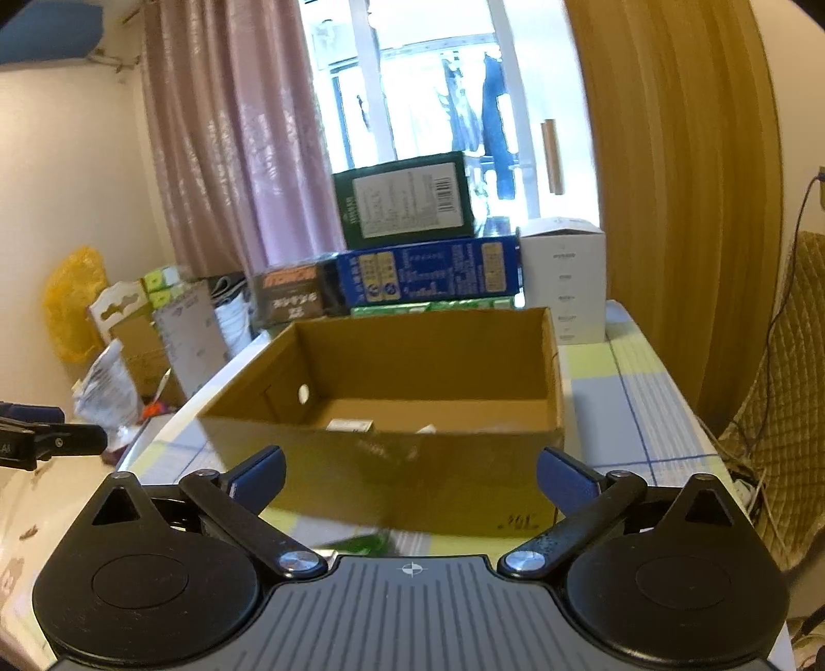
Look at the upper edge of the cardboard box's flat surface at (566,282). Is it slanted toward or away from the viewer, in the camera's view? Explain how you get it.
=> Normal (right, down, forward): [-0.19, 0.43, -0.88]
Result: Toward
